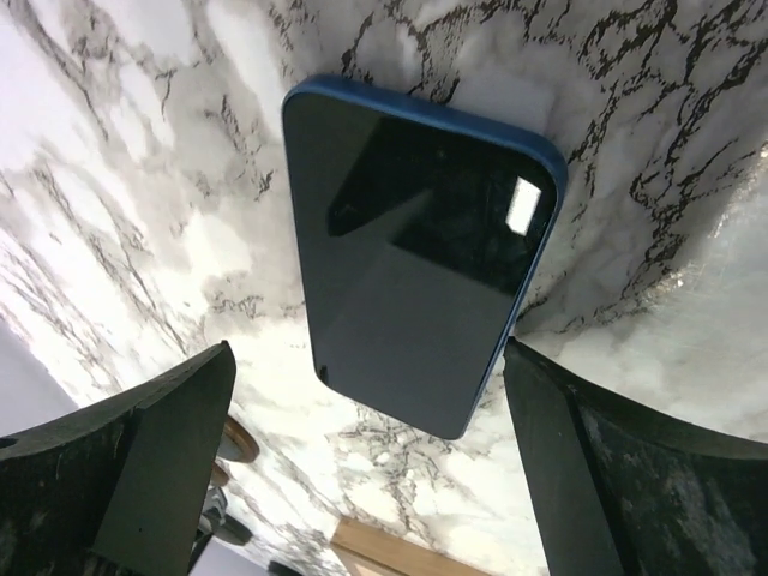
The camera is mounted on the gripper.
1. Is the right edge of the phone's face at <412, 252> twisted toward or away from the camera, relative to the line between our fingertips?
Toward.
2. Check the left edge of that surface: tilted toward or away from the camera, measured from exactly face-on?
Away.
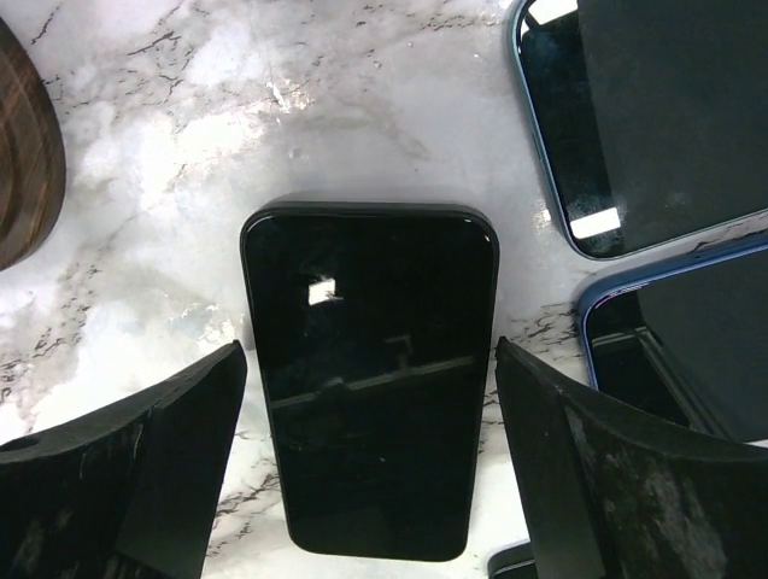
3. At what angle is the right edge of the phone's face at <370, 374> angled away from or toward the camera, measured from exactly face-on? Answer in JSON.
{"direction": "toward", "degrees": 7}
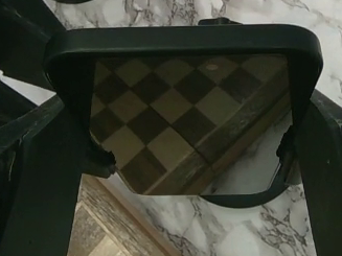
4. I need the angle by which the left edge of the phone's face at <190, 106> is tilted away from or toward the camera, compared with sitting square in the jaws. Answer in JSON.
{"direction": "toward", "degrees": 1}
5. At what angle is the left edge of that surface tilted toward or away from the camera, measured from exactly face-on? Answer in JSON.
{"direction": "away", "degrees": 1}
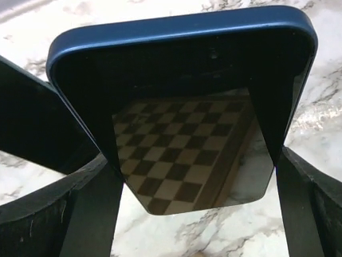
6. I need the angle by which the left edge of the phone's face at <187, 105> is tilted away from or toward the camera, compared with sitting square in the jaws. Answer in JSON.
{"direction": "toward", "degrees": 6}
